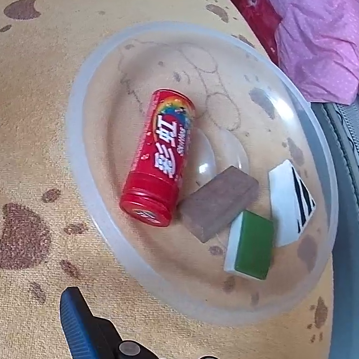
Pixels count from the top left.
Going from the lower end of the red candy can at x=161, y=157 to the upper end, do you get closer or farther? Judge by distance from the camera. farther
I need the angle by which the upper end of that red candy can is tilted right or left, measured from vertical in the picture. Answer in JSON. {"direction": "right", "degrees": 14}
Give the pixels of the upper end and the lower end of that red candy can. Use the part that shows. x=176, y=91 and x=142, y=223
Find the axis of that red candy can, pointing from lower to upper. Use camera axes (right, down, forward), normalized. (0.25, -0.88, 0.41)
